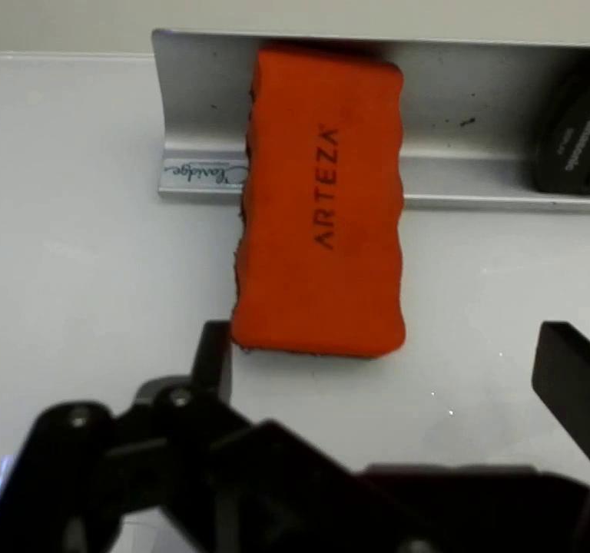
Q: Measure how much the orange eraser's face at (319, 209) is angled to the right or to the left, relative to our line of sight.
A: To the right by 12 degrees.
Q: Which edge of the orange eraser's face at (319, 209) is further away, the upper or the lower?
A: The upper edge.
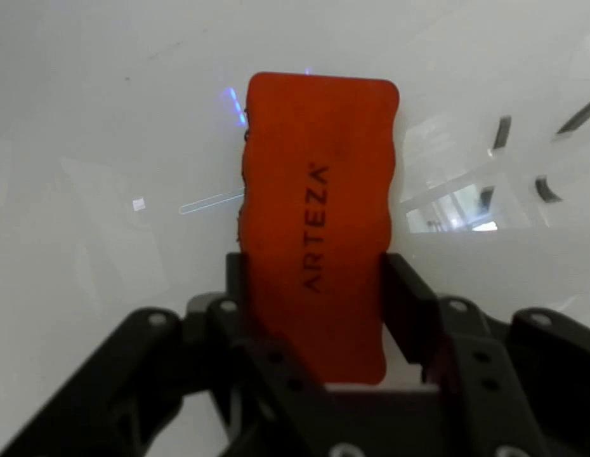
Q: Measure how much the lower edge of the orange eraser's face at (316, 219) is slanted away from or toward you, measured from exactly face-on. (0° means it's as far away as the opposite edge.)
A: Toward me by 6 degrees.
